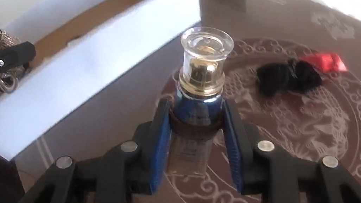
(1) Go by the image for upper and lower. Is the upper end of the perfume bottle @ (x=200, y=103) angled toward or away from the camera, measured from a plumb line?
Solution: Away
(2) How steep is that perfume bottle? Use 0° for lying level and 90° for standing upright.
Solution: 59 degrees
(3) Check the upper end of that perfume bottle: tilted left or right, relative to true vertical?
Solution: Right
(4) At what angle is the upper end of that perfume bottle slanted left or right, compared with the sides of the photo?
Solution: 10 degrees right
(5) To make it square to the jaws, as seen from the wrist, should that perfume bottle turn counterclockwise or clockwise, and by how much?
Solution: Turn it 8 degrees counterclockwise
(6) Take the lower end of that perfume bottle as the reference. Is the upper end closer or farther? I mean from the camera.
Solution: Closer
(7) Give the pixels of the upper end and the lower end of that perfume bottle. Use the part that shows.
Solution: (x=212, y=28) and (x=186, y=177)
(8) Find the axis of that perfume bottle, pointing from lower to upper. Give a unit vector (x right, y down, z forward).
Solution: x=0.12, y=-0.88, z=-0.46
